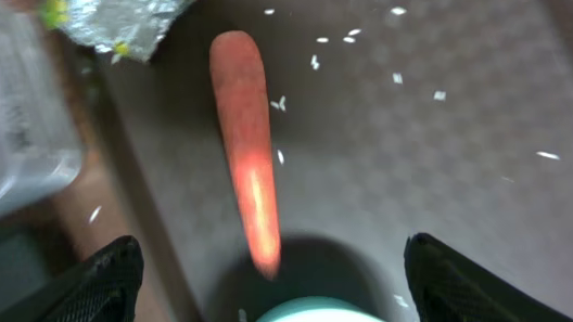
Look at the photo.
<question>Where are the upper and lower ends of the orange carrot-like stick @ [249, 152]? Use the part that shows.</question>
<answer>[231, 31] and [268, 277]</answer>
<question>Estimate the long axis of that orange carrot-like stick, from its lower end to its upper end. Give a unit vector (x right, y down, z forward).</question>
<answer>[-0.14, -0.98, -0.14]</answer>
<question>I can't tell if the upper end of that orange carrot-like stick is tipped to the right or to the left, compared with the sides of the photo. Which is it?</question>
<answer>Left.</answer>
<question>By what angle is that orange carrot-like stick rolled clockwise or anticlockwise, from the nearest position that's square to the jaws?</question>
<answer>Anticlockwise by 10°.</answer>
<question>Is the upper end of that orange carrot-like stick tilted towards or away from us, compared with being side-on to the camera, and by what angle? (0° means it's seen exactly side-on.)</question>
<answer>Towards by 6°.</answer>
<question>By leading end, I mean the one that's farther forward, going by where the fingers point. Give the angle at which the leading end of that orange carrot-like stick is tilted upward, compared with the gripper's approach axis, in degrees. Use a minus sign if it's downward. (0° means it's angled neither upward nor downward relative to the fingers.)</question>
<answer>66</answer>
